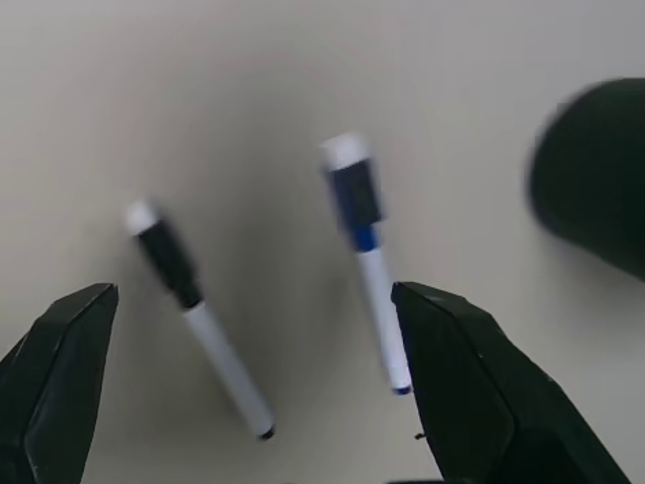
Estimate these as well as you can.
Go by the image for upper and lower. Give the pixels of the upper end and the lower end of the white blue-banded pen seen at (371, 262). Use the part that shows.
(340, 135) and (404, 394)
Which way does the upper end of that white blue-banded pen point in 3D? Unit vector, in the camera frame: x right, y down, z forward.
x=-0.24, y=-0.81, z=-0.54
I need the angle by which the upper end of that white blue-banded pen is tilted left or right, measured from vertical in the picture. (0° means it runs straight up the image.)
Left by 14°.
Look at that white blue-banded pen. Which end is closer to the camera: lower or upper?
Upper.
